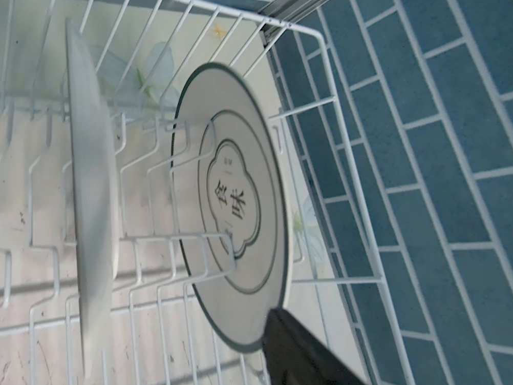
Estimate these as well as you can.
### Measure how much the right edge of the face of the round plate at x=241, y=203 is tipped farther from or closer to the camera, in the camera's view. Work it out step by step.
Normal (right, down, forward): (-0.86, 0.09, -0.50)
Result: Closer to the camera by 62°.

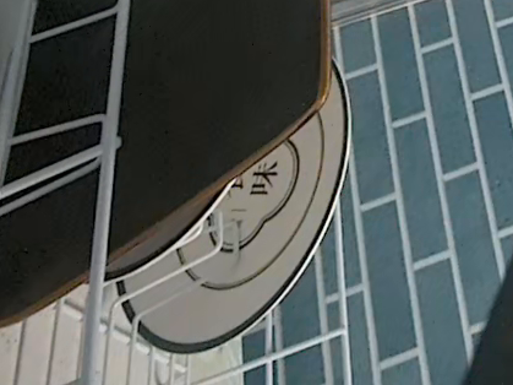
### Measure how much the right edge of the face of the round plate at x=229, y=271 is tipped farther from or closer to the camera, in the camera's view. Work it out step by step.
Normal (right, down, forward): (-0.57, -0.33, -0.75)
Result: Closer to the camera by 38°.

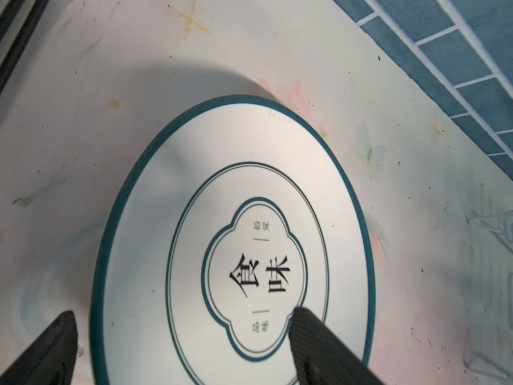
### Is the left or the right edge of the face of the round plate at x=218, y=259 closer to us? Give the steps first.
Normal (right, down, forward): (0.70, -0.05, -0.72)
Result: The left edge.

